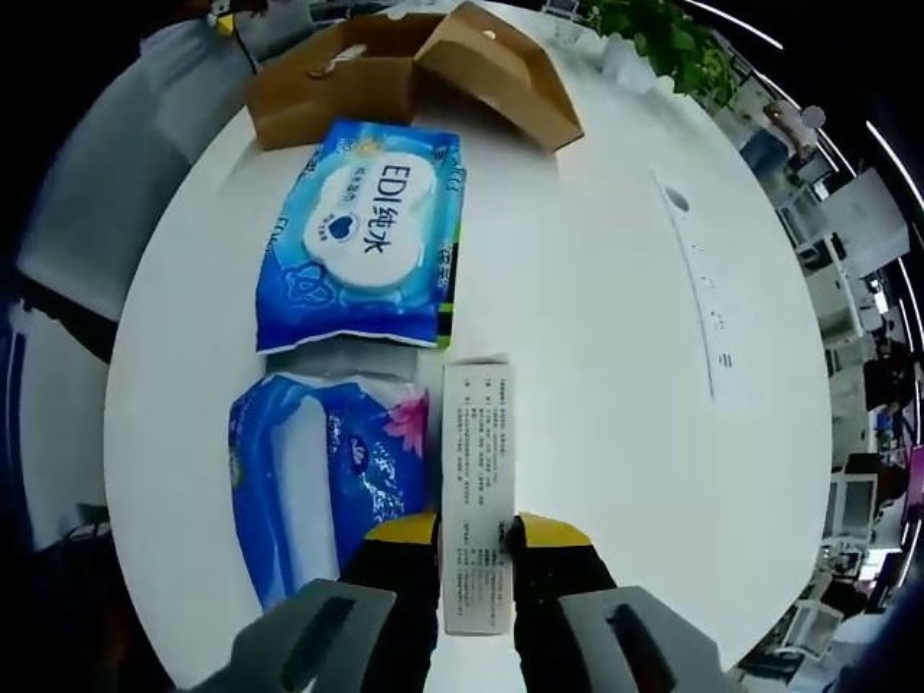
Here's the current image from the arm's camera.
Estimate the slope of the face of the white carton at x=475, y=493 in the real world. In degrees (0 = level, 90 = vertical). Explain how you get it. Normal (right, down, forward): (-0.03, -0.39, -0.92)
Up: (0.15, -0.29, -0.95)
Result: 12 deg
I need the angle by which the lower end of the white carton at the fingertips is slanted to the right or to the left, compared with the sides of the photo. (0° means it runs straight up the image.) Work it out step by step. Ends: lower x=475, y=636; upper x=480, y=358
Result: 1 deg left
